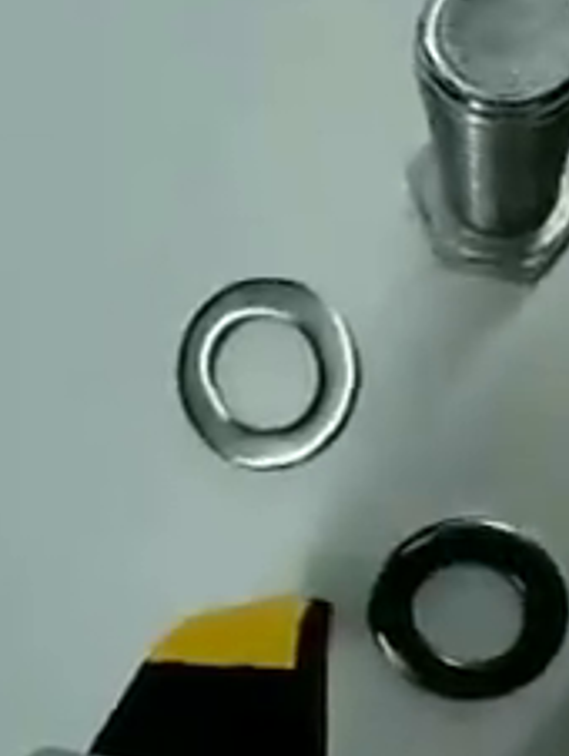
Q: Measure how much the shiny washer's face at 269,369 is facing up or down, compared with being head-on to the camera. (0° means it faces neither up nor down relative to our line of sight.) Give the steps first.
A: Normal (right, down, forward): [-0.29, -0.02, -0.96]
Result: Up by 2°
